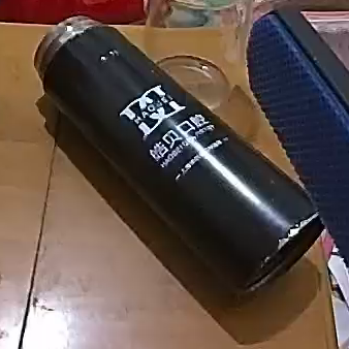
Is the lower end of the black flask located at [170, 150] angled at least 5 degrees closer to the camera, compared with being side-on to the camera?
yep

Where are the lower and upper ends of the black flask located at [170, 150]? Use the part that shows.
[289, 266] and [52, 28]

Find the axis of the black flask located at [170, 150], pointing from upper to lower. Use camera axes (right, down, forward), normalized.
[0.63, 0.67, -0.40]

